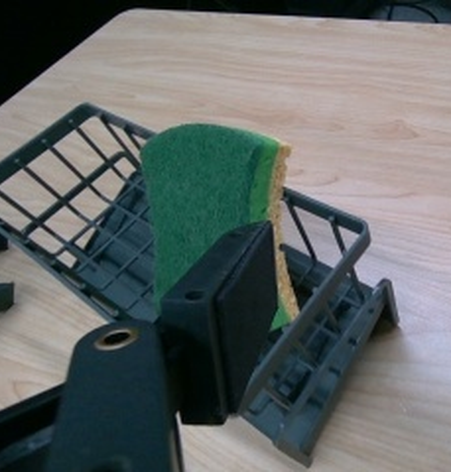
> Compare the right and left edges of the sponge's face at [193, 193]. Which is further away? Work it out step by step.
Normal (right, down, forward): x=-0.73, y=0.08, z=-0.68
Result: the left edge
